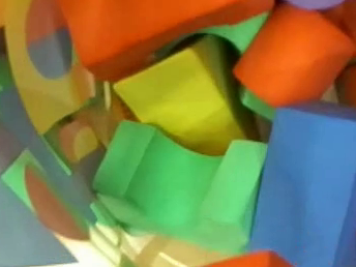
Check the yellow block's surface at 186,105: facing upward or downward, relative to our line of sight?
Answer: Down.
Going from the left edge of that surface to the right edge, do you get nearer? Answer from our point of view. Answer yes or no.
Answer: Yes.
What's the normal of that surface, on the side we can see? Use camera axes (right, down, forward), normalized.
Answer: [-0.25, 0.63, -0.74]
